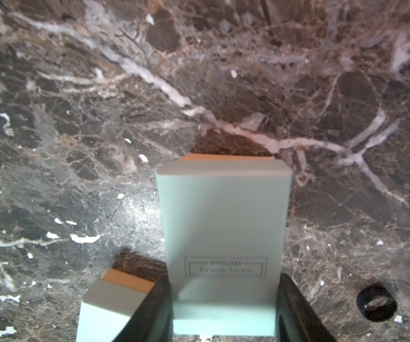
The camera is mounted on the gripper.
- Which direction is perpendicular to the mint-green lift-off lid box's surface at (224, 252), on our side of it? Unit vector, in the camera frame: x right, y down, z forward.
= [-0.09, 0.26, -0.96]
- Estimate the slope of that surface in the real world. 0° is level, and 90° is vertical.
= 3°.
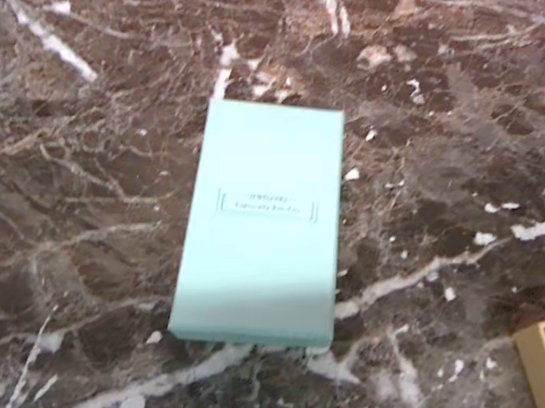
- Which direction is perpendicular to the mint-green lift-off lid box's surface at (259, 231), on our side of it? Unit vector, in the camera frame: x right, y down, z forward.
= [-0.03, -0.38, -0.93]
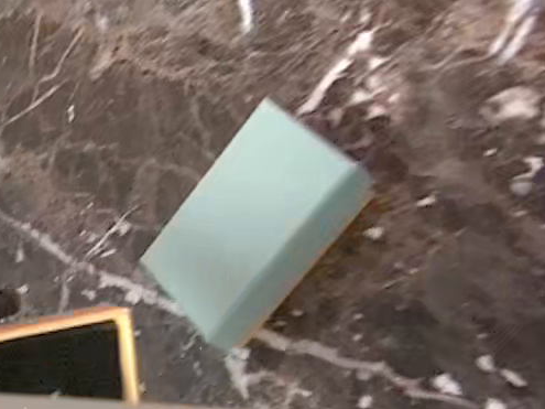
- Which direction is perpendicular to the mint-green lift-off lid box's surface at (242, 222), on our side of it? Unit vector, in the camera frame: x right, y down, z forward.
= [-0.45, -0.36, -0.82]
